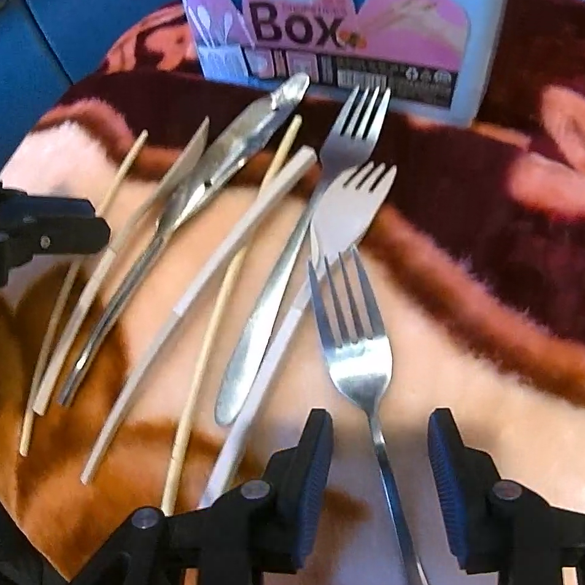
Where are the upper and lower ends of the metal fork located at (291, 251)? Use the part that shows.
(381, 85) and (219, 425)
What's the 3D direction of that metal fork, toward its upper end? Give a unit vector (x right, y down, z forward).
x=0.38, y=-0.88, z=0.28
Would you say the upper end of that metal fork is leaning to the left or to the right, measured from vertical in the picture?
Right
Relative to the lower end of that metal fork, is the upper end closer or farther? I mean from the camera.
Farther
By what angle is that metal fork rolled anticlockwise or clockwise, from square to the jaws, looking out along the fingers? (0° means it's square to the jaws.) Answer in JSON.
{"direction": "clockwise", "degrees": 22}
